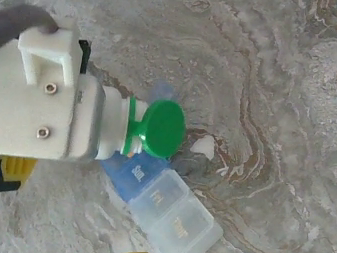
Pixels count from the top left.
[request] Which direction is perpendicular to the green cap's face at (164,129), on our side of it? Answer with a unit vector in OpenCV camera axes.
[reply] x=0.66, y=0.12, z=-0.74
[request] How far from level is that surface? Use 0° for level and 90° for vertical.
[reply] 79°
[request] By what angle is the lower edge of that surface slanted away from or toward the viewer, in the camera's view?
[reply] away from the viewer by 9°
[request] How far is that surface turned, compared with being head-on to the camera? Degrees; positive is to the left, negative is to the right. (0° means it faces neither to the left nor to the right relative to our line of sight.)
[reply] -41
